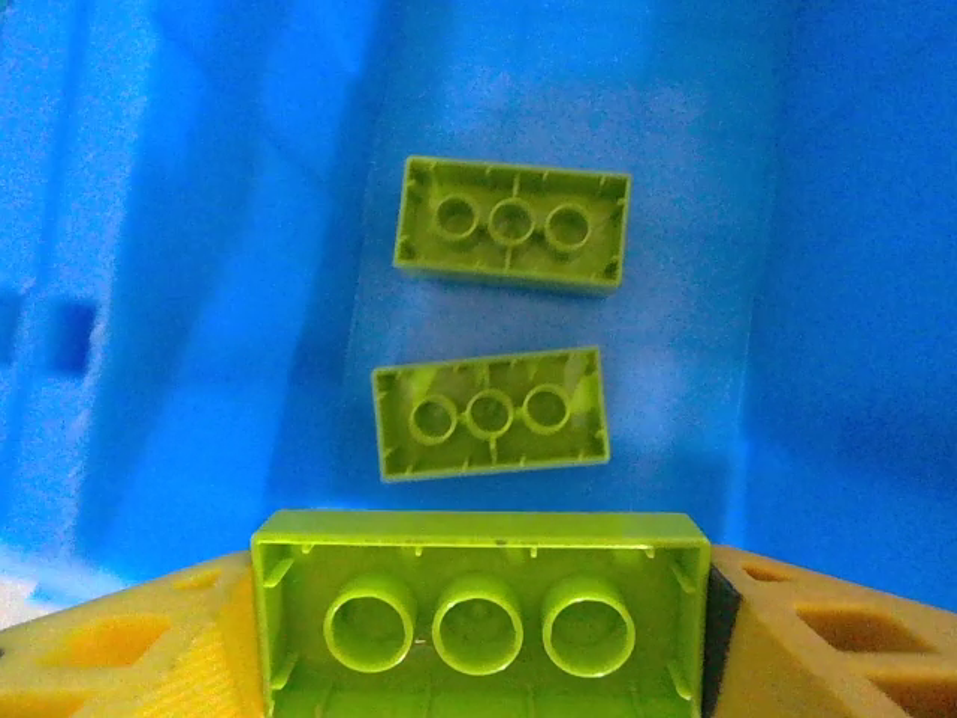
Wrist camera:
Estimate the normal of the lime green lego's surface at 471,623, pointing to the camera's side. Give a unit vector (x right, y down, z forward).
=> [-0.04, 0.10, -0.99]
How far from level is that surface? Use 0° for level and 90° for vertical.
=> 9°
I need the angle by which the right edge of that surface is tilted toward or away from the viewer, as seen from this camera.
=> toward the viewer by 3°
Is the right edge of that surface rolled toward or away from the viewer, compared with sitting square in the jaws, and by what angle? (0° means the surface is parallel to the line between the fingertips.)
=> toward the viewer by 2°
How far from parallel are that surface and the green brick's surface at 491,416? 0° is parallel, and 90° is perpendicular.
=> 7°
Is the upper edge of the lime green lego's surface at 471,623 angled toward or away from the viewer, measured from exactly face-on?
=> toward the viewer
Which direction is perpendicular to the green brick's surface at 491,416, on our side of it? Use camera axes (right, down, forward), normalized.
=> [-0.07, -0.02, -1.00]
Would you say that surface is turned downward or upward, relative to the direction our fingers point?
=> upward
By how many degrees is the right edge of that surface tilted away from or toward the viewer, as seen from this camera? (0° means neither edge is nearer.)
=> toward the viewer by 3°
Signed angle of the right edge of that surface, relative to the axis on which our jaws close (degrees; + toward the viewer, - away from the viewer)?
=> 4
